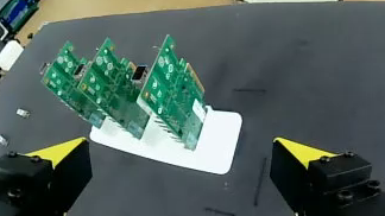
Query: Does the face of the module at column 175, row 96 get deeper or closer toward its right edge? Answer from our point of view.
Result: deeper
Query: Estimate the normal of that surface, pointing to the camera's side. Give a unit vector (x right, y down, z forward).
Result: (0.88, 0.13, -0.46)
